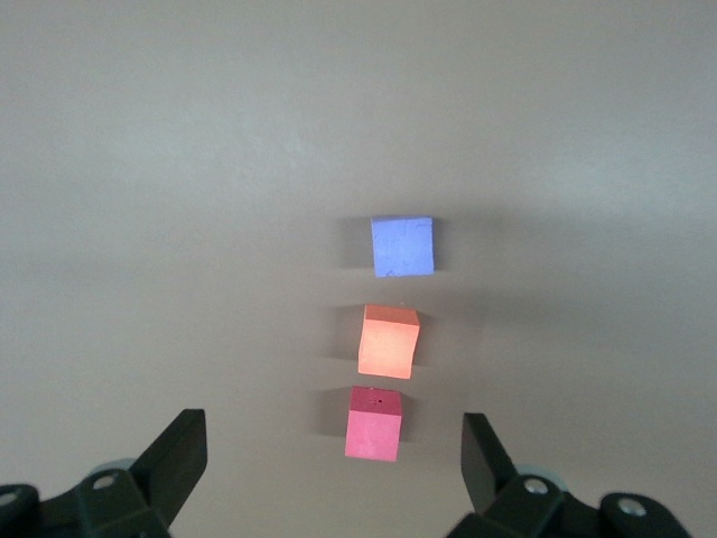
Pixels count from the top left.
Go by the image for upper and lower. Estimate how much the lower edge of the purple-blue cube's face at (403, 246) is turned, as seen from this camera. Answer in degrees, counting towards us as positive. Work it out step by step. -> Normal (right, down, forward): x=-0.02, y=0.18, z=-0.98
Result: -8
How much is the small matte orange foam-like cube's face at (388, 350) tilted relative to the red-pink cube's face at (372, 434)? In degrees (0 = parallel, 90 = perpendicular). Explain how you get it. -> Normal (right, down, forward): x=-0.01, y=0.20, z=-0.98
Other normal: x=-0.03, y=0.19, z=-0.98
Result: 2°
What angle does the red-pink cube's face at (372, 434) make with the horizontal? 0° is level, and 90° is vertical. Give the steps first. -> Normal (right, down, forward): x=-0.03, y=0.19, z=-0.98
Up: x=-0.03, y=0.19, z=-0.98
Result: 0°
